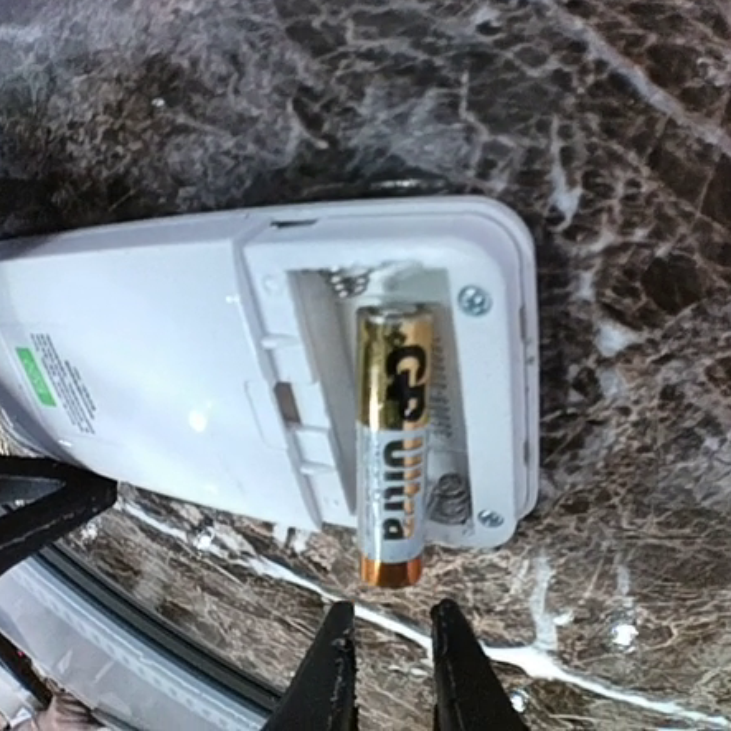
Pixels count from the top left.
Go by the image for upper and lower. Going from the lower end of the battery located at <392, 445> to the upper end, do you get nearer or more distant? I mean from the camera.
nearer
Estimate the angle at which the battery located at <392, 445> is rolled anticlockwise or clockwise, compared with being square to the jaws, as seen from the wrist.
2 degrees clockwise
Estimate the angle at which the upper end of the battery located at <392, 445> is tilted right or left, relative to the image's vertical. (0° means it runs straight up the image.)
2 degrees right
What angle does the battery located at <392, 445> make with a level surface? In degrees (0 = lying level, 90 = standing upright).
13 degrees
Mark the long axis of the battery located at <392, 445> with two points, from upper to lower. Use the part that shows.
<396, 304> and <388, 586>
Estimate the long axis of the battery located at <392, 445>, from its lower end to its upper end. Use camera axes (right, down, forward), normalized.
(0.01, -0.94, -0.35)
